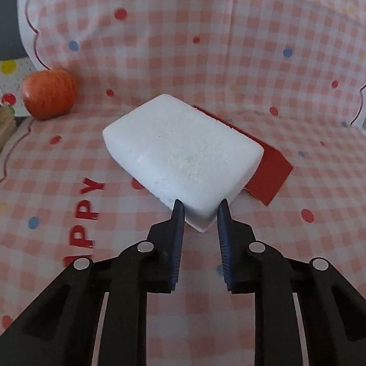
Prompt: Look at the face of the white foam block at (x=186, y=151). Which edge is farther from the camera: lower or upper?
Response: the upper edge

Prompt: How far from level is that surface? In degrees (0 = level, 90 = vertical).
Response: 7 degrees

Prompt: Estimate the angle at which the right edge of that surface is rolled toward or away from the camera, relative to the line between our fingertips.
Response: away from the camera by 3 degrees

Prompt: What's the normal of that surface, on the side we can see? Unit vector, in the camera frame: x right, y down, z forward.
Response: x=0.01, y=-0.56, z=-0.83

